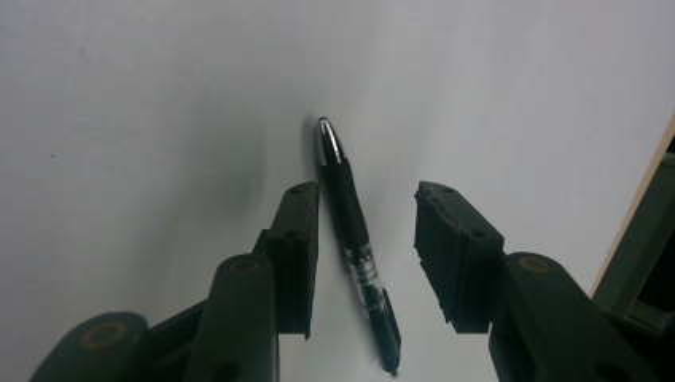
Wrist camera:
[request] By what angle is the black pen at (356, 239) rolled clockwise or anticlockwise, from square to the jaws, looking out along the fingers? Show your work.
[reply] Ends: lower (396, 374); upper (319, 118)
Axis, upper to lower (right, down, forward): (0.26, 0.83, 0.49)
Fingers: (-0.01, -0.31, 0.95)
Result: 16° anticlockwise.
